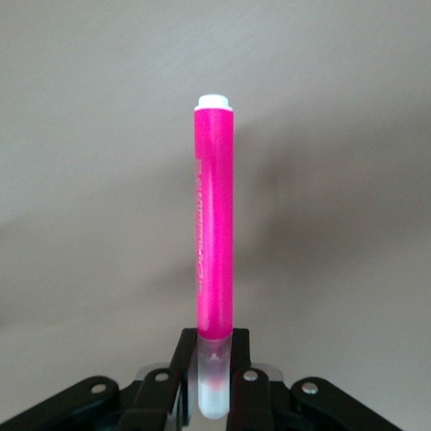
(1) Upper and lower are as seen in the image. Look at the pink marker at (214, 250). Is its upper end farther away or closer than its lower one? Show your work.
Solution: Ends: upper (214, 94); lower (214, 417)
Axis, lower to upper (right, down, forward): [0.00, -0.97, -0.23]
Result: Closer
